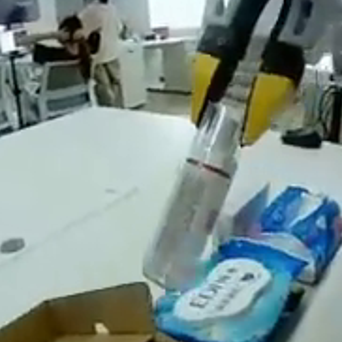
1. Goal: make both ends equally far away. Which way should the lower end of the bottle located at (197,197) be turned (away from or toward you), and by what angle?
Turn it toward me by 3 degrees
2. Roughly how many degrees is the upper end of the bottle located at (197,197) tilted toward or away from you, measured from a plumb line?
Away by 23 degrees
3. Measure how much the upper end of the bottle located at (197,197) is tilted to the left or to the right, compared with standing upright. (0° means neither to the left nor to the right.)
Right by 23 degrees
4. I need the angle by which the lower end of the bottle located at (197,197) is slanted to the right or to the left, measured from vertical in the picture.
Left by 20 degrees
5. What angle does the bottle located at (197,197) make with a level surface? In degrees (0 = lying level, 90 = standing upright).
59 degrees
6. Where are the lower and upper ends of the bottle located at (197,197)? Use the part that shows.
(164,287) and (229,106)
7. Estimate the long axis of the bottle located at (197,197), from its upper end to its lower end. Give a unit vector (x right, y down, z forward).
(-0.33, 0.94, 0.02)
